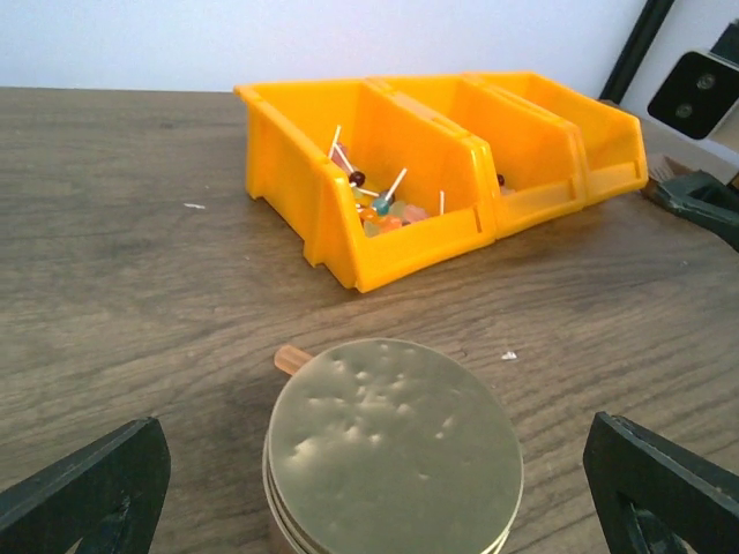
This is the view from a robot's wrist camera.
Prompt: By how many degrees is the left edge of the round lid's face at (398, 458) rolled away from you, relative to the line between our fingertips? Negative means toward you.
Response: -10

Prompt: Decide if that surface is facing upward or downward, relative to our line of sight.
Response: up

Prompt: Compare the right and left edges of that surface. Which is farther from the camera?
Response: right

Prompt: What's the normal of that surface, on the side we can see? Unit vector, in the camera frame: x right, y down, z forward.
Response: x=0.15, y=-0.76, z=-0.63

